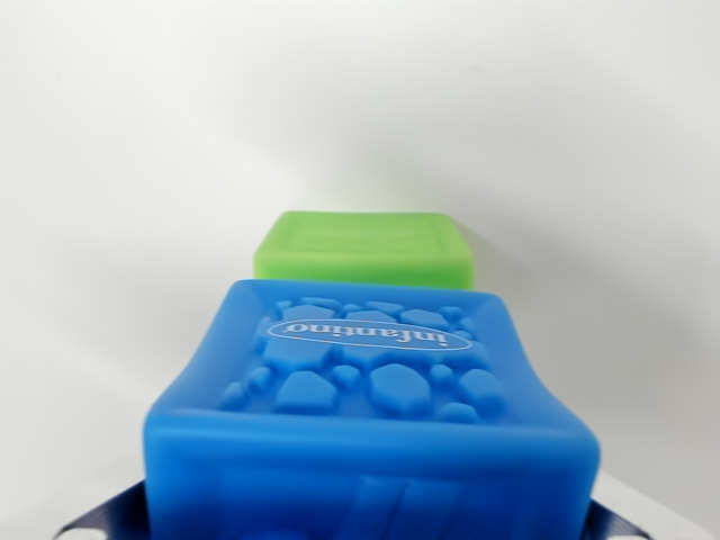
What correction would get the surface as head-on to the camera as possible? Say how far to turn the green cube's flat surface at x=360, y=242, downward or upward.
turn it downward by 75°
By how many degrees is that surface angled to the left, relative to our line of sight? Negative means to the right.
-5
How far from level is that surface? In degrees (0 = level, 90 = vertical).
88°
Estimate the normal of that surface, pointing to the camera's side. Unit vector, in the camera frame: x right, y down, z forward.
[0.02, -0.95, -0.31]
